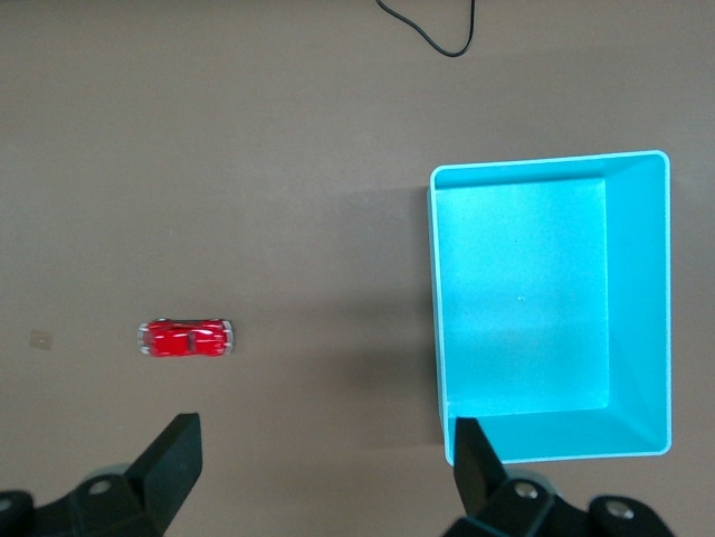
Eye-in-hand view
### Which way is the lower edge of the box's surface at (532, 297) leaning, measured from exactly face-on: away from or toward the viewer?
Away from the viewer

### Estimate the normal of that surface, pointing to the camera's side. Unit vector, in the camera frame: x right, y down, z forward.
x=-0.03, y=0.08, z=-1.00

